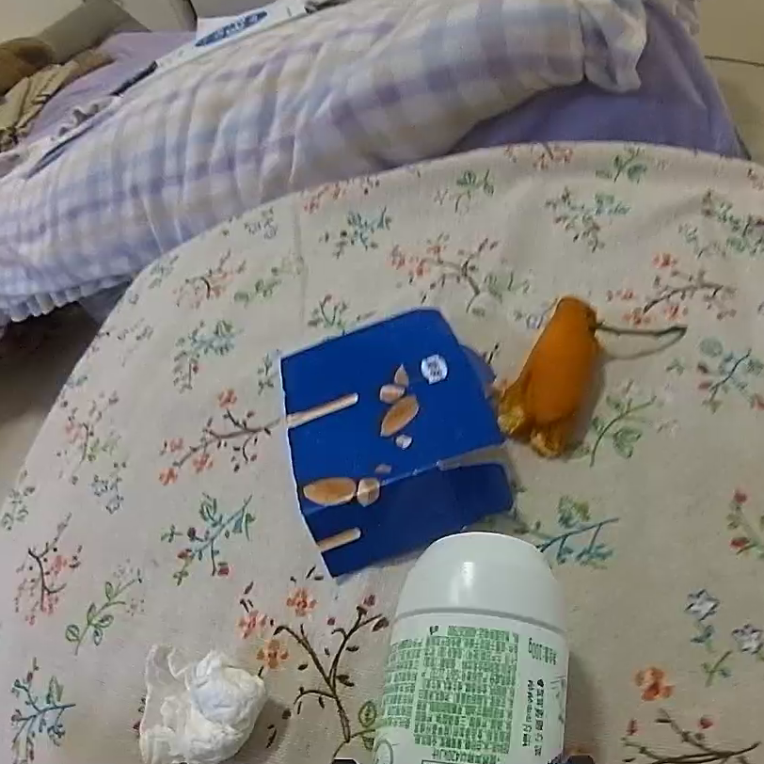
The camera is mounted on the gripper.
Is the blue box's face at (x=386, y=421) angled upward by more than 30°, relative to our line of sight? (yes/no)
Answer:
Yes
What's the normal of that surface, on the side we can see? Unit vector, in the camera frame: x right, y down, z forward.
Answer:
(-0.26, -0.72, -0.64)
